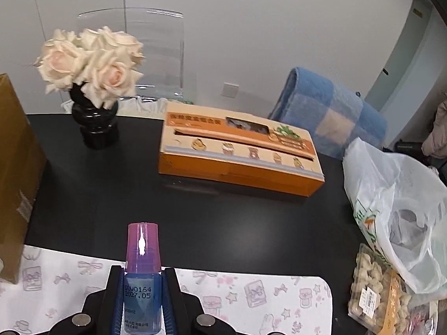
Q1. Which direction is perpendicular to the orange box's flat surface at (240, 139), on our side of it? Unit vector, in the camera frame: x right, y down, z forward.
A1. (0.28, -0.57, -0.78)

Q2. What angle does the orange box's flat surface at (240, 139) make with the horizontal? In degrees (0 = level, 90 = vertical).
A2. 1 deg.

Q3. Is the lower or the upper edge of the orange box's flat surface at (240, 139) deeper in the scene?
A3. Upper.

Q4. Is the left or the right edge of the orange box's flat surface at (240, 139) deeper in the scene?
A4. Right.

